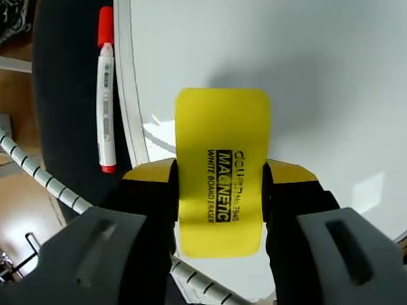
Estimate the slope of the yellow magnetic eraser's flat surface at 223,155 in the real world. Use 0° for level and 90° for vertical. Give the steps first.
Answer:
Normal (right, down, forward): x=-0.04, y=0.18, z=-0.98
Up: x=-0.07, y=0.28, z=-0.96
Result: 6 degrees
